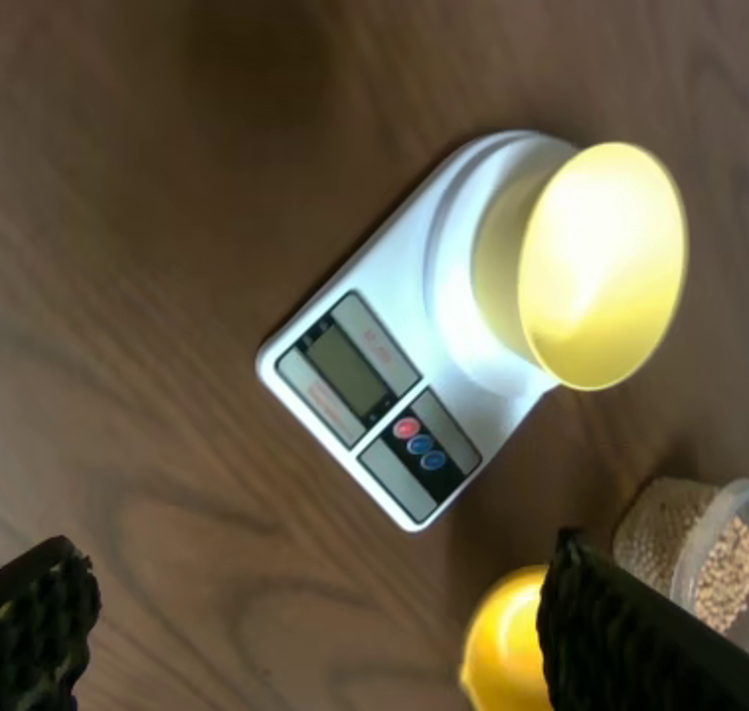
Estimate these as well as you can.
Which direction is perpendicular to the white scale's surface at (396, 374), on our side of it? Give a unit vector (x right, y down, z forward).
x=0.48, y=0.26, z=-0.84
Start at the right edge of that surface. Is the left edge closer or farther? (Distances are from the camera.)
closer
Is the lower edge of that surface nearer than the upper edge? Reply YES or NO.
NO
